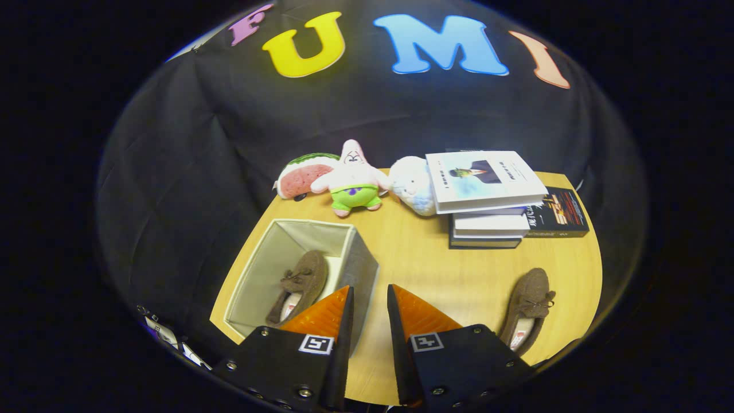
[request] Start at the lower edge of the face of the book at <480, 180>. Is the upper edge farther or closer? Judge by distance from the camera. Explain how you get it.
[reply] Normal (right, down, forward): (-0.26, -0.67, -0.70)
Result: farther
